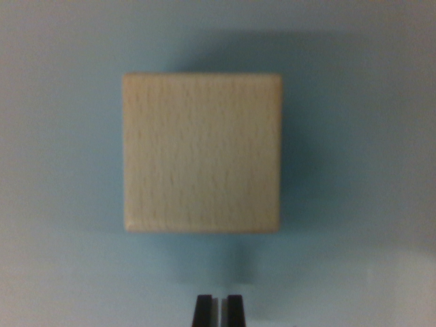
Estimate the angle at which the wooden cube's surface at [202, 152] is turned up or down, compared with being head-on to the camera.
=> Down by 4 degrees.
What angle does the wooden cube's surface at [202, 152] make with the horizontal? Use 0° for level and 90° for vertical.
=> 0 degrees.
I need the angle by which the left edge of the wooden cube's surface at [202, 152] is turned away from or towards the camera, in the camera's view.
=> Away from the camera by 3 degrees.
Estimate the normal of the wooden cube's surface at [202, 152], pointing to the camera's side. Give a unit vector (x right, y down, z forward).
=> [-0.01, 0.09, -1.00]
